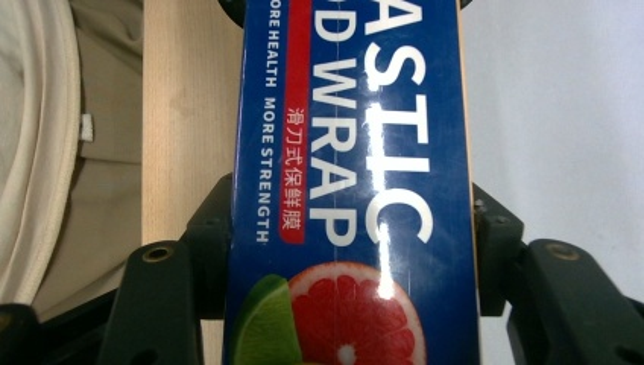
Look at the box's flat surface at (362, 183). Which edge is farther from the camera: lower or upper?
upper
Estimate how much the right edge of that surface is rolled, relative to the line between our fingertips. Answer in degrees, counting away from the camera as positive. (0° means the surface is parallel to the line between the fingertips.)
-2
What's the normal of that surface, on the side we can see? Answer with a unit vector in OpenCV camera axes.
(-0.02, -0.18, -0.98)
